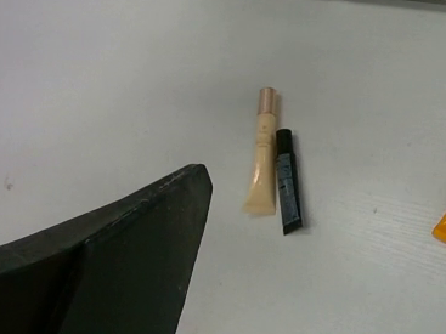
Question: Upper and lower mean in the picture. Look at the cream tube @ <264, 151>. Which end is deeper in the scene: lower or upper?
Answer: upper

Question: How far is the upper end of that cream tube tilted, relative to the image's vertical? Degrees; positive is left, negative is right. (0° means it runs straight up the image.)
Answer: -3

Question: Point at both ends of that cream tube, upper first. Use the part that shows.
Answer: <268, 87> and <261, 215>

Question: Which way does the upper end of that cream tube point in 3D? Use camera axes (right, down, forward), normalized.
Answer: x=0.07, y=-0.96, z=0.27

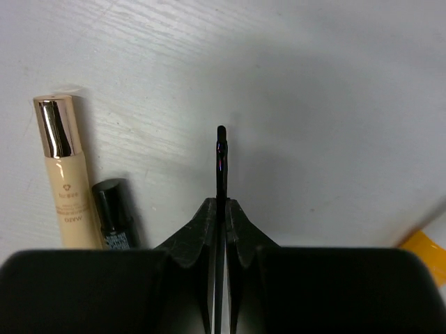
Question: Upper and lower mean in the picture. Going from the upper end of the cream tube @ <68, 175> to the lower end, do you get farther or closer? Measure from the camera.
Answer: farther

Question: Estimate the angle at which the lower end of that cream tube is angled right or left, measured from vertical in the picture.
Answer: right by 10°

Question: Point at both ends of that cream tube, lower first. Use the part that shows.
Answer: <82, 253> and <53, 95>

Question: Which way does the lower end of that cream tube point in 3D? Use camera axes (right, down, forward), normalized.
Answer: x=-0.02, y=0.94, z=0.34

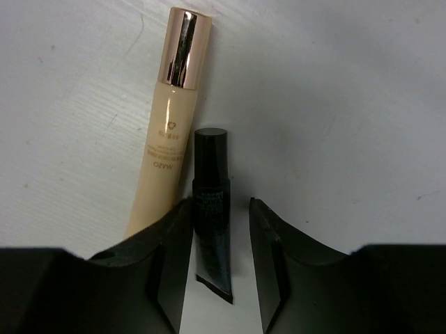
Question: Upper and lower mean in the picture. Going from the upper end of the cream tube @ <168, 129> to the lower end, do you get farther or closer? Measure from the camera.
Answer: farther

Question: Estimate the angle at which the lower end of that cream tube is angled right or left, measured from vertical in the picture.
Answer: left by 12°

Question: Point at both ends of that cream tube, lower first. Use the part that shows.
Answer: <145, 239> and <193, 12>

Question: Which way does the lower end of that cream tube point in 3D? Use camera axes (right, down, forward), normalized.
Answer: x=-0.27, y=0.90, z=0.35

